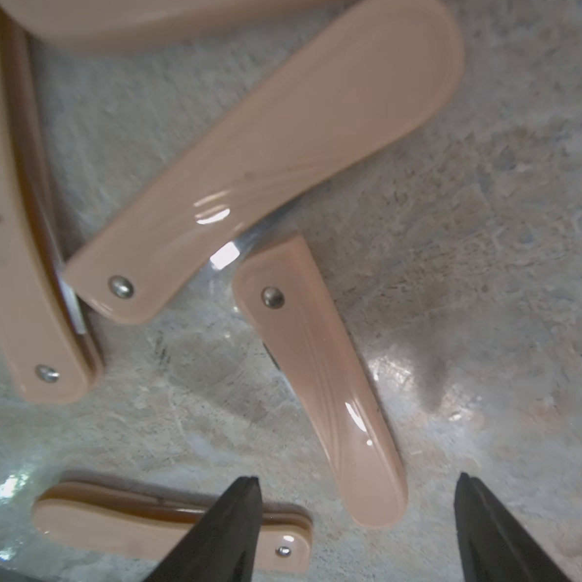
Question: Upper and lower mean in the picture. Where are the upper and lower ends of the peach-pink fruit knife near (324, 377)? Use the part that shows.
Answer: (264, 247) and (391, 525)

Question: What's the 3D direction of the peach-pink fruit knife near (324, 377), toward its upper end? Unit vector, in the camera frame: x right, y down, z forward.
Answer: x=-0.41, y=-0.87, z=-0.27

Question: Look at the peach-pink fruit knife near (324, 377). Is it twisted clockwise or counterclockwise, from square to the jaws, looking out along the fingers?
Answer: Counterclockwise

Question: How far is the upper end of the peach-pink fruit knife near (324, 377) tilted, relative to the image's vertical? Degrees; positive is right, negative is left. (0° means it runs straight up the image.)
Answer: -25

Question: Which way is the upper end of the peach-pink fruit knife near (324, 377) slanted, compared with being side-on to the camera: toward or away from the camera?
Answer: Toward the camera

